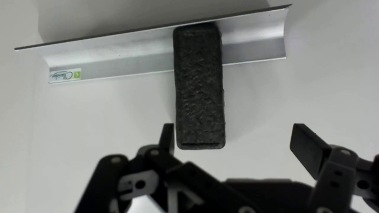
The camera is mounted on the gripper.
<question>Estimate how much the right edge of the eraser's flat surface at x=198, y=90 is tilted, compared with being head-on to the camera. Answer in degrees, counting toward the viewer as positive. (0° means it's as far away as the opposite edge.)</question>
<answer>4</answer>
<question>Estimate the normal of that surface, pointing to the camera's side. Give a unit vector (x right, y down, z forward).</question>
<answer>x=-0.11, y=-0.01, z=-0.99</answer>
